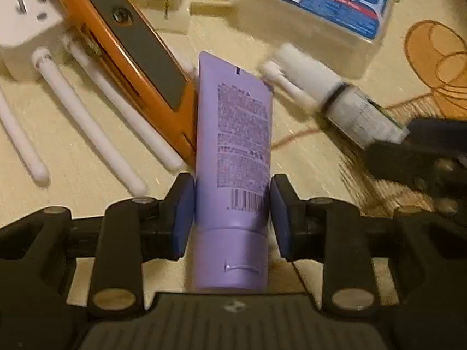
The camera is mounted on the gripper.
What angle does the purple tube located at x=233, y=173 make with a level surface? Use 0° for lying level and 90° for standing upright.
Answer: 3°.
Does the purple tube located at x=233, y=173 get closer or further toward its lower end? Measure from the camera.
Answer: Closer.
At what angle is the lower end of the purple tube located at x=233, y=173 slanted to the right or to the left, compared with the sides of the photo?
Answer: Left by 2°.
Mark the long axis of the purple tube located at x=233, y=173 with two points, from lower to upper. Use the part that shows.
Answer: x=230, y=292 and x=236, y=52
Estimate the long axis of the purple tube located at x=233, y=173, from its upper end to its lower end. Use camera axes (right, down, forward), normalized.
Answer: [-0.02, 0.90, -0.44]
